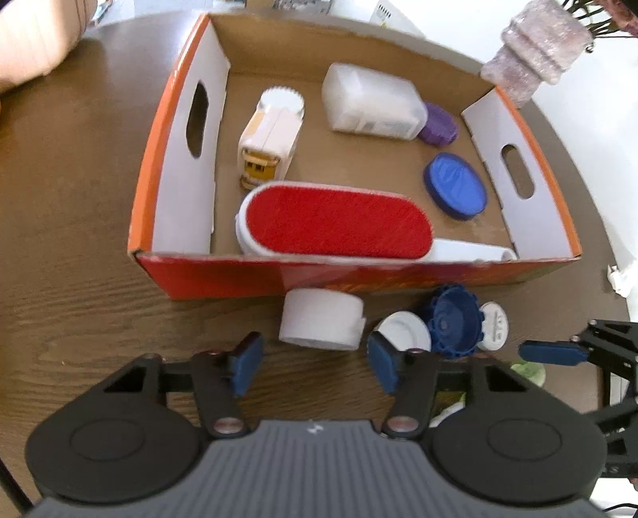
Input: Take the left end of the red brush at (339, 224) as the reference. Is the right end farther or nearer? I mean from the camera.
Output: Farther
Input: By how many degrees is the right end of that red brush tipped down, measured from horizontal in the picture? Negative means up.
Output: 6
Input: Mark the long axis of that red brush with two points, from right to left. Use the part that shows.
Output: (433, 235) and (245, 215)
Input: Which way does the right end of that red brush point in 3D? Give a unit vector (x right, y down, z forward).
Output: (0.97, 0.06, 0.25)
